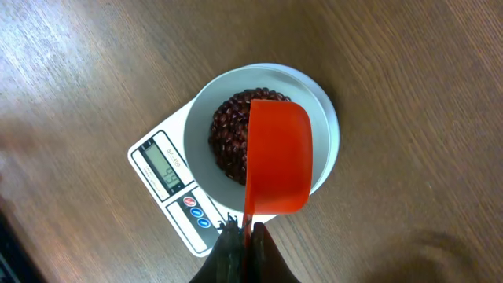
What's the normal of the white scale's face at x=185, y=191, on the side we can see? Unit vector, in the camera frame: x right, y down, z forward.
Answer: [-0.22, 0.16, -0.96]
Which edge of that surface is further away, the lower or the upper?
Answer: lower
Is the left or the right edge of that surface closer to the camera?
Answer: right
